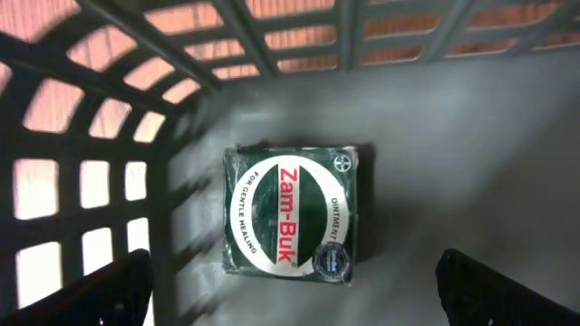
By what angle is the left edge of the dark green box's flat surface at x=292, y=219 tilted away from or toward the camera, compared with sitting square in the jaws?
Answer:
Away by 8°.
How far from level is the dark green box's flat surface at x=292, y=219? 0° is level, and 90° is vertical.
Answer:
3°.
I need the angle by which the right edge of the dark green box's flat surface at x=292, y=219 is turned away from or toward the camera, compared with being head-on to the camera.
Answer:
Toward by 8°.
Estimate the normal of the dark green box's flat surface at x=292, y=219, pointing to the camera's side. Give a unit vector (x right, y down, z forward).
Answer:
[-0.14, -0.02, -0.99]
